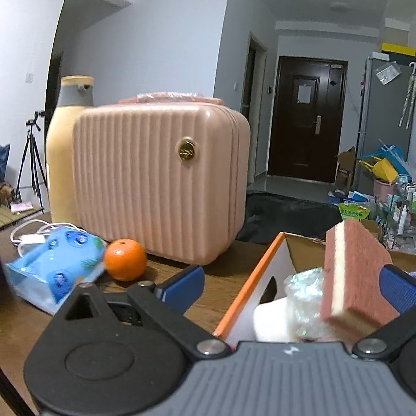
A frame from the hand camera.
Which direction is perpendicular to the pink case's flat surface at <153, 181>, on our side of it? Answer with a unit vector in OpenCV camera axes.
(-0.41, 0.28, -0.87)
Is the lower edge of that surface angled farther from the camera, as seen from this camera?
yes
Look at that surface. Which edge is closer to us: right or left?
right
